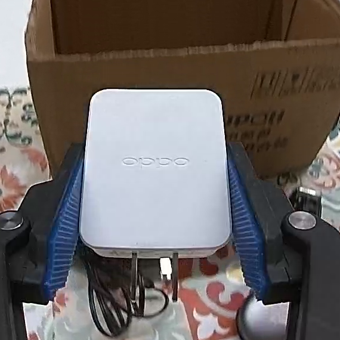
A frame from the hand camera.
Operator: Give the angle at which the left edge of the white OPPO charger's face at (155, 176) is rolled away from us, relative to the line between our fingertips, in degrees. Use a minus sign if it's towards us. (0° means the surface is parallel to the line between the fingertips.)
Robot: -1
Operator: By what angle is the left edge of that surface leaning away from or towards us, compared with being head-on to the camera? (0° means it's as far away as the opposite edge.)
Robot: 2 deg towards
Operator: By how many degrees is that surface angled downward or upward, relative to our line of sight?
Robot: 15 deg up
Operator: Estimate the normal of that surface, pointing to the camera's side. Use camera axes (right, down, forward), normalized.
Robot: [0.08, -0.27, -0.96]
